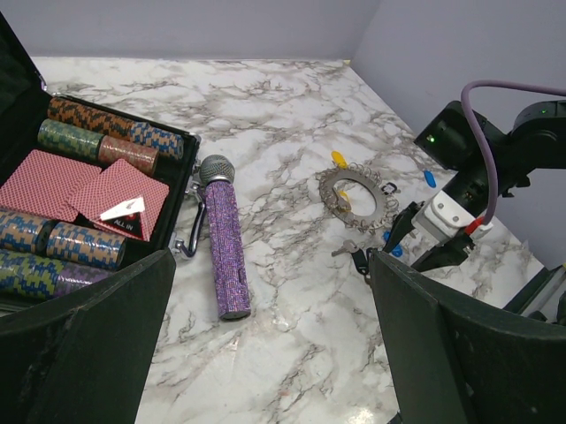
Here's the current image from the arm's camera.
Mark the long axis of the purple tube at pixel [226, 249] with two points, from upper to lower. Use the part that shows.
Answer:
[217, 180] and [236, 319]
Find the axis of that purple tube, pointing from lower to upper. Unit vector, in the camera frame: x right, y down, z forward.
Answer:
x=-0.21, y=-0.82, z=0.54
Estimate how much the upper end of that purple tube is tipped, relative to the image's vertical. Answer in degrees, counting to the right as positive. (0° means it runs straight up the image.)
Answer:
-8
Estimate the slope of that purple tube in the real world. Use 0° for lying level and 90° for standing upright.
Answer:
2 degrees
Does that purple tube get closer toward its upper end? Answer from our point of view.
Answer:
No
